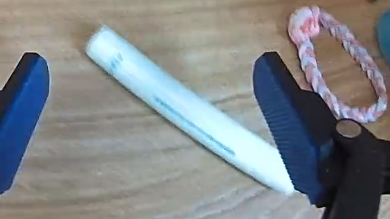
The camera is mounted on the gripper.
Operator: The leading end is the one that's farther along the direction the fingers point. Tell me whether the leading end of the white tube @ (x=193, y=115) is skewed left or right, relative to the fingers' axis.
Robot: left
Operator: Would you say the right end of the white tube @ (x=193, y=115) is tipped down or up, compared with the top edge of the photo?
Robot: down
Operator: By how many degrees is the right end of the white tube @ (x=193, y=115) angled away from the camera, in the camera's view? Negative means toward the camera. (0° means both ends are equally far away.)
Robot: 2
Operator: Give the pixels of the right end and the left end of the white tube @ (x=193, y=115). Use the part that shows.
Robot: (x=297, y=186) and (x=92, y=36)
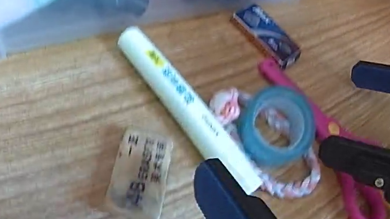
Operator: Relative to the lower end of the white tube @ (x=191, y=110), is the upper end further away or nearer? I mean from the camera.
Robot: further away
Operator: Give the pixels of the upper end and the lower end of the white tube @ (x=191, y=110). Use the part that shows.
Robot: (x=123, y=32) and (x=254, y=192)
